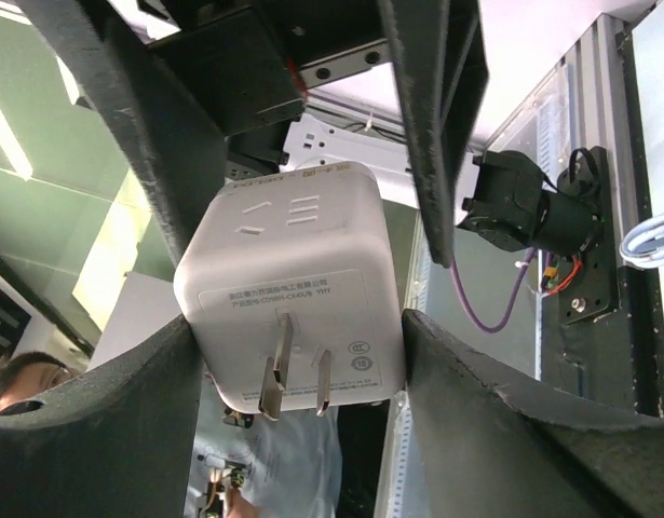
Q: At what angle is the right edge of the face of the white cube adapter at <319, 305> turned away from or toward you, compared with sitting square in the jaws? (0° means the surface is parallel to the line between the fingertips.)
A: 3° toward me.
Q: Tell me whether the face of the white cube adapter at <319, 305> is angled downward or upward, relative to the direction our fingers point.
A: Upward.
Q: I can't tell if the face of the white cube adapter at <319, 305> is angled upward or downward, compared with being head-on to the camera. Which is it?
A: Downward.
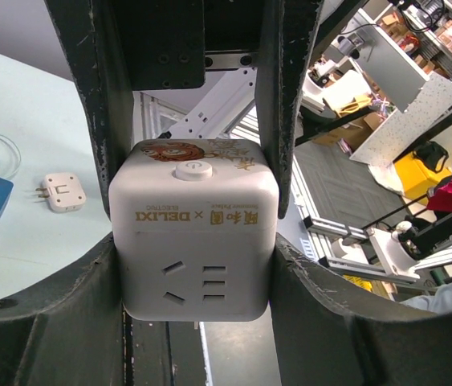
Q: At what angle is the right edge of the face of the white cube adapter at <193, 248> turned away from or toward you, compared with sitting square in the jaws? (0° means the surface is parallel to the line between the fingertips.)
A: 1° toward me.
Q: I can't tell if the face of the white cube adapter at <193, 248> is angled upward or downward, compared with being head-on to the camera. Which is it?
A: Downward.
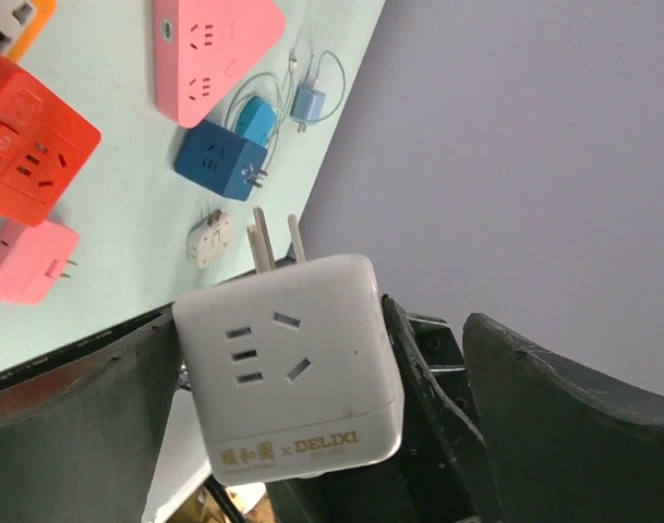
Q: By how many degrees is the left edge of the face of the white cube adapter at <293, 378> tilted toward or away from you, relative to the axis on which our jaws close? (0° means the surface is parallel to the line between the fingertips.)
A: 9° away from me.
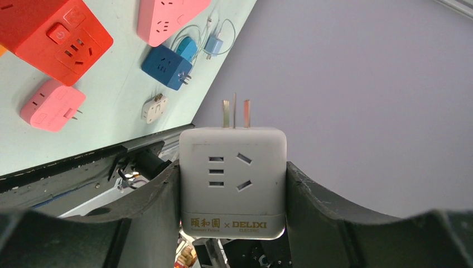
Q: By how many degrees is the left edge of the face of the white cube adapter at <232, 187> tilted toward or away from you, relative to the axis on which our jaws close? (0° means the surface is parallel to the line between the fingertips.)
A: 1° away from me.
